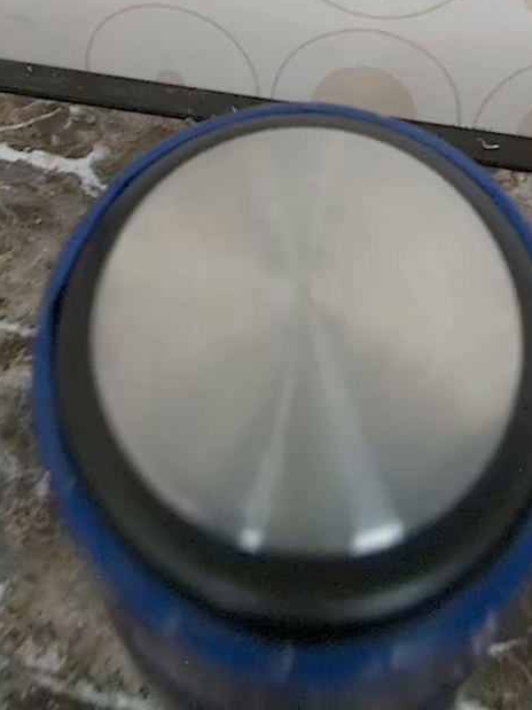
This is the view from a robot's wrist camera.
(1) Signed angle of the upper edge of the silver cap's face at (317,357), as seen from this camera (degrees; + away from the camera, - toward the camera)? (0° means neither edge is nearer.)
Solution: 24
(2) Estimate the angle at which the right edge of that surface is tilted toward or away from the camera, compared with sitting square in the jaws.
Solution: 0°.
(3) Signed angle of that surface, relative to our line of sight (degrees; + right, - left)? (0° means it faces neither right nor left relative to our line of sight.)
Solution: 4
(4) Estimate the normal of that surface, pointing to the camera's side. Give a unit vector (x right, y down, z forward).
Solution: [0.01, -0.40, -0.92]
